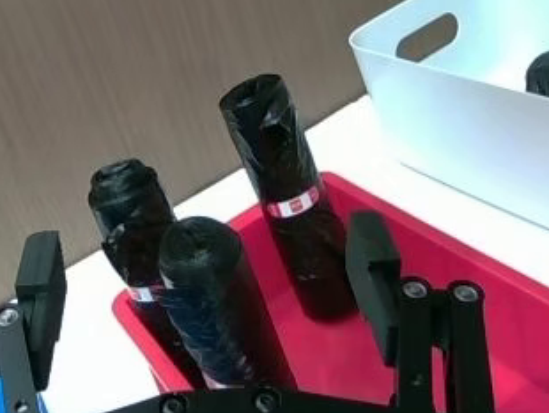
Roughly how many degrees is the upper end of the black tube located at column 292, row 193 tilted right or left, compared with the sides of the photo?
left by 19°
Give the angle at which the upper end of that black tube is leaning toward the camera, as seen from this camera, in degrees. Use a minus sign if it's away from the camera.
29
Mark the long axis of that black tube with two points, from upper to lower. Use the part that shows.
column 252, row 77 and column 334, row 319
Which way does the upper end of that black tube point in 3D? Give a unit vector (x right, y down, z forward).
(-0.28, -0.83, -0.48)
